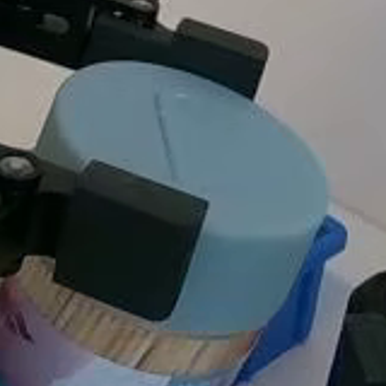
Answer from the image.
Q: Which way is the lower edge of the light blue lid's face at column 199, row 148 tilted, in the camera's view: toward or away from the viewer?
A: Toward
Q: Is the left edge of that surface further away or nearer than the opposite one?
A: Nearer
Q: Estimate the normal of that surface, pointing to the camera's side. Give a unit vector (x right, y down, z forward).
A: (0.29, -0.79, -0.54)
